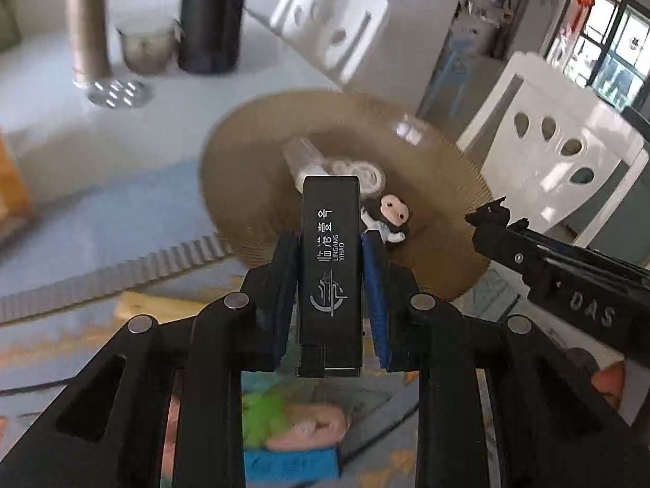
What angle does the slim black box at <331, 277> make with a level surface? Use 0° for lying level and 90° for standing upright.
15°.
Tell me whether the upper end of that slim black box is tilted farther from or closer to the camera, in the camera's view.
Farther from the camera.
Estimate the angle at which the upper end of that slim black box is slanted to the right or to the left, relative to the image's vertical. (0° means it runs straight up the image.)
To the right by 2°.
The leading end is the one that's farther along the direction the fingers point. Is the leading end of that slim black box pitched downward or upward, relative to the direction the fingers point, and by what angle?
Upward by 38°.
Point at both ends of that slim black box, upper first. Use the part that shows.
<335, 174> and <327, 379>
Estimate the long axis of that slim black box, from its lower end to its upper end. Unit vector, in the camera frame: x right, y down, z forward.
[0.05, -0.93, 0.36]
